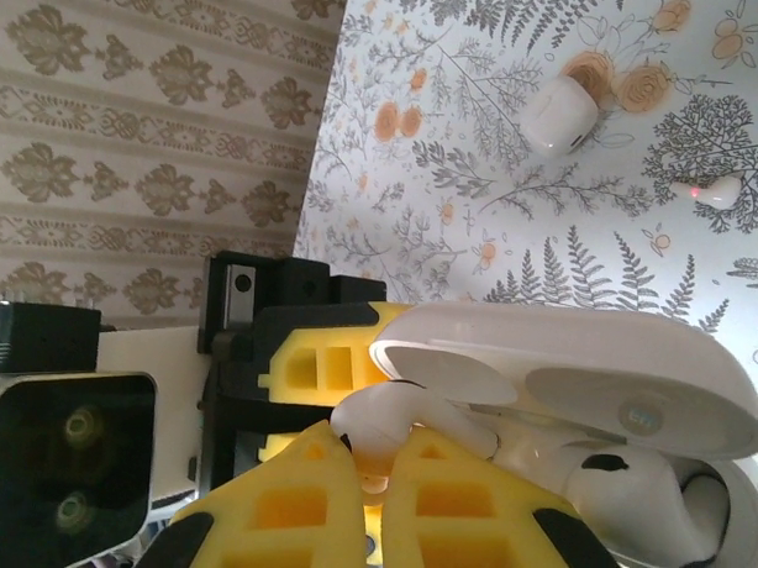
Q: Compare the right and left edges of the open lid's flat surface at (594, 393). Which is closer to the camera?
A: right
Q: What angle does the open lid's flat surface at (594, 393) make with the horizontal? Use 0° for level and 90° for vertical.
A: 49°
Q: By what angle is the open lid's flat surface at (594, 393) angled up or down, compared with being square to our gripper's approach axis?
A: down by 27°
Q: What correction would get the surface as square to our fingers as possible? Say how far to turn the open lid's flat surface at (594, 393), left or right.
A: turn it right by 32°
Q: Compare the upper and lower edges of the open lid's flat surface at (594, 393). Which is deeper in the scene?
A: lower
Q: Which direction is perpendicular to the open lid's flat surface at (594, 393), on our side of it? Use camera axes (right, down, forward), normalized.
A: x=-0.46, y=0.71, z=-0.53
